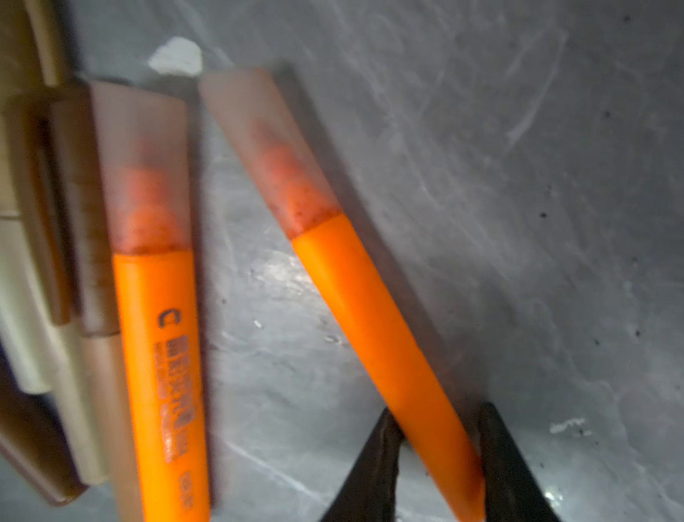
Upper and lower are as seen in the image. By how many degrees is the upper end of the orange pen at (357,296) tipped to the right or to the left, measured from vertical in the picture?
left by 30 deg
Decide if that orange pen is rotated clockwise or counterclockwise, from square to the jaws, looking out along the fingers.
CCW
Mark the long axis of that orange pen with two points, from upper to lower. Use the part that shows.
(229,68) and (484,517)
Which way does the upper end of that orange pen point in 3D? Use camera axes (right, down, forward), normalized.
[-0.50, -0.87, 0.04]
